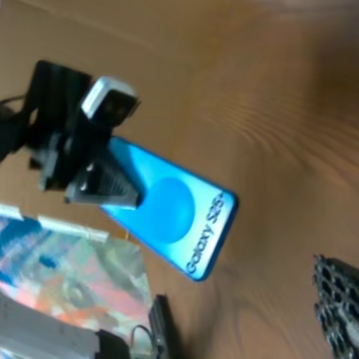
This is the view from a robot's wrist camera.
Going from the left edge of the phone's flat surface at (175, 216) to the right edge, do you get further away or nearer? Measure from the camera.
nearer
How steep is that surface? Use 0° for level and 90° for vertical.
34°
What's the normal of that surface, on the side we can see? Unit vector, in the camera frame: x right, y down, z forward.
x=-0.62, y=-0.10, z=-0.78
